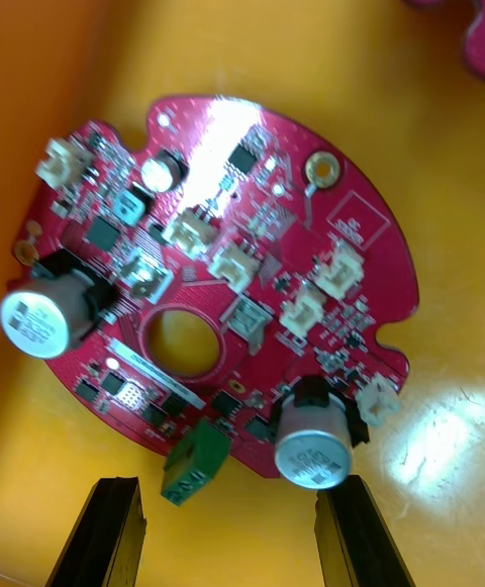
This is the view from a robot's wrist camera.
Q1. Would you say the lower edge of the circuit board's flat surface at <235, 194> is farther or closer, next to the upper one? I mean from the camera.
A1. farther

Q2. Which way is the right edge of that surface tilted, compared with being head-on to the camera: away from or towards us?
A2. towards us

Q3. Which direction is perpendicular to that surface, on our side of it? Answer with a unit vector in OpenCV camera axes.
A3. x=-0.16, y=0.39, z=-0.91

